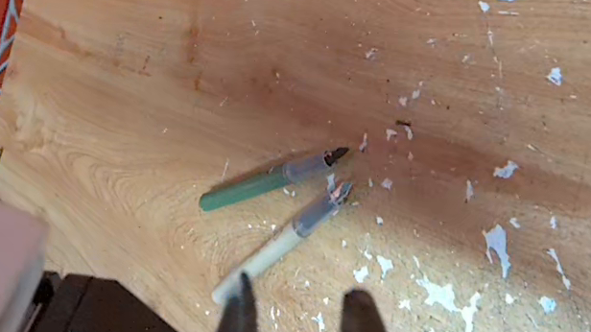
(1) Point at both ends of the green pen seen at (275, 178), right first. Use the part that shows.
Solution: (350, 153) and (199, 203)
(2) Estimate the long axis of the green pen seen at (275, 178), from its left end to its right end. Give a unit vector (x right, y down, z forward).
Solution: (0.72, -0.22, -0.66)
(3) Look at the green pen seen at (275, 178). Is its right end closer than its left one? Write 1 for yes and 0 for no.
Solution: 1
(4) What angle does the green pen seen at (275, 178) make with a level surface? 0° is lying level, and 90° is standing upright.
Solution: 2°.
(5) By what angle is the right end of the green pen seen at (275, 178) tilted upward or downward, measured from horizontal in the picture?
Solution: 18° upward.
